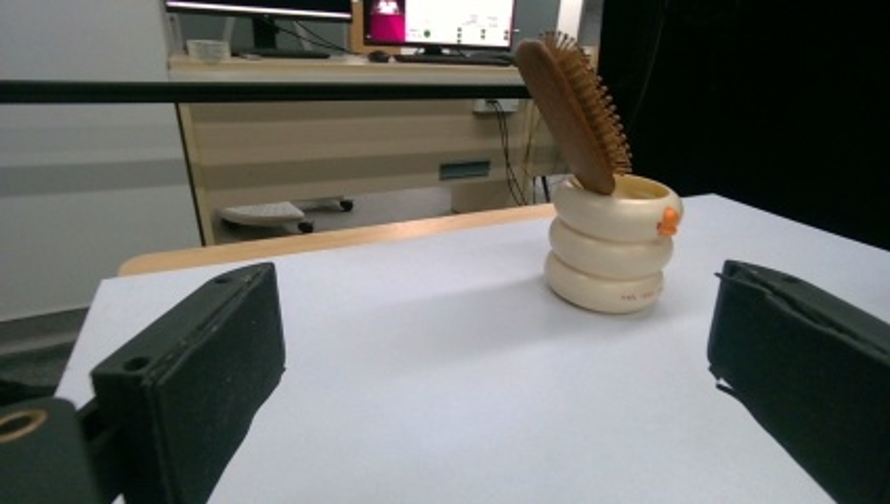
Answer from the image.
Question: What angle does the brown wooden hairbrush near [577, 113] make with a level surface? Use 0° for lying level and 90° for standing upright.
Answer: 55°.

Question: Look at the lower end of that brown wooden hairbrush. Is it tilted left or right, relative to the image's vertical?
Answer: Right.

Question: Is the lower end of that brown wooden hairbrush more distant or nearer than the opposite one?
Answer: More distant.

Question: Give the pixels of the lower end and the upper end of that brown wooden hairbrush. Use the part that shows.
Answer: [615, 191] and [536, 32]

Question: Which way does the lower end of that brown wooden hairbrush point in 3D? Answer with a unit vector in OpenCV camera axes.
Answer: (0.54, 0.76, 0.36)

